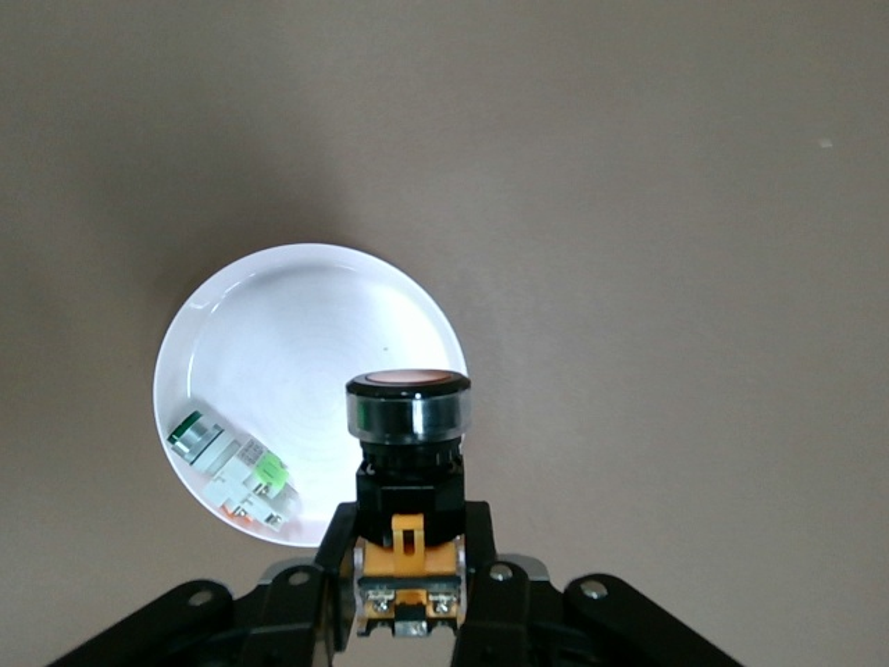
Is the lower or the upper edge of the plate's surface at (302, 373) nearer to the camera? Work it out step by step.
Normal (right, down, forward): [0.10, 0.13, -0.99]
Result: upper

